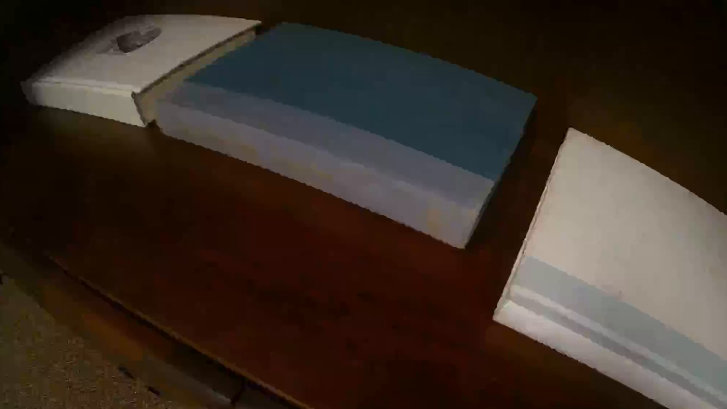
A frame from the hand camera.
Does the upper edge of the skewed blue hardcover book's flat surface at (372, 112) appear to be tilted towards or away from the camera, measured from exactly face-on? Away
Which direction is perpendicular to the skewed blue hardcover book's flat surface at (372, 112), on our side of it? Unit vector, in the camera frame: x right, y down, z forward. [0.03, -0.73, -0.68]
